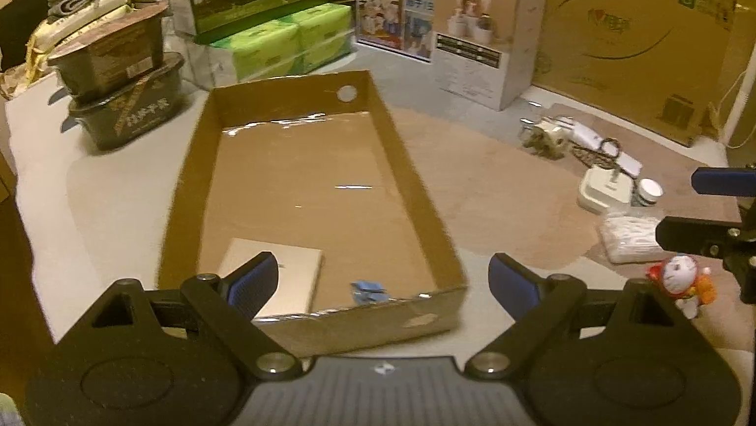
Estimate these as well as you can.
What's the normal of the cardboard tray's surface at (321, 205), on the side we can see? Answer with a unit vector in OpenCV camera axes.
[0.02, -0.69, -0.73]
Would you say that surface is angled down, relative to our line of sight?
Nope.
